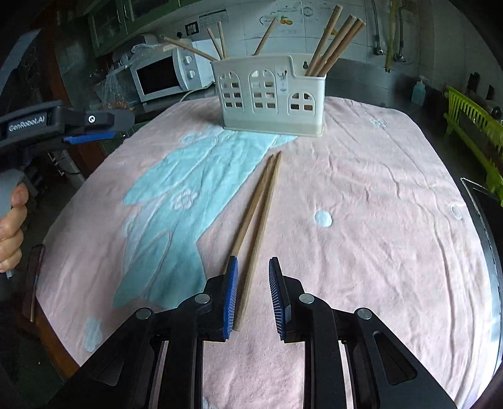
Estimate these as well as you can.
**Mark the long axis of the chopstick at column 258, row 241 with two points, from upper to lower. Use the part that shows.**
column 279, row 151 and column 235, row 330

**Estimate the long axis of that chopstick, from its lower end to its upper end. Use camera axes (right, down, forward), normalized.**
(0.23, -0.75, 0.62)

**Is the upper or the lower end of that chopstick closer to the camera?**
lower

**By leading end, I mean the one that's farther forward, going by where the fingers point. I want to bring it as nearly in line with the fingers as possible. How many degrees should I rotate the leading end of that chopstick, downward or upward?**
turn it down by 38°

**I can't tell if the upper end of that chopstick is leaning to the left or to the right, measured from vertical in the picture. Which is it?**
right

